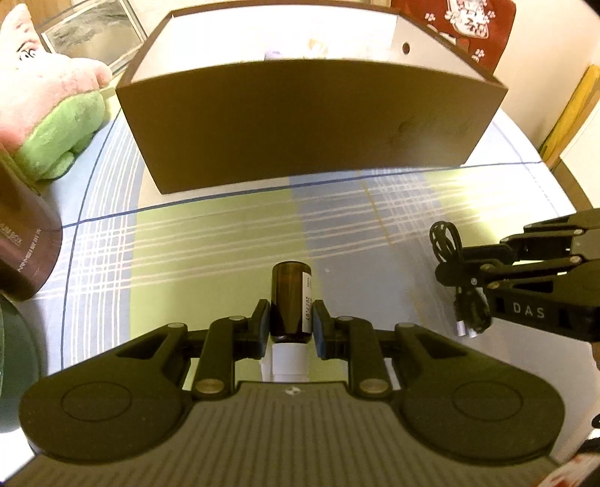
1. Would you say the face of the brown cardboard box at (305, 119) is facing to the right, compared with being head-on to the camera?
Yep.
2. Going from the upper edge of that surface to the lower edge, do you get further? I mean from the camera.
Yep.
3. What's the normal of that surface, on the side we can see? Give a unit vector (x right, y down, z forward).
(0.20, 0.88, -0.43)
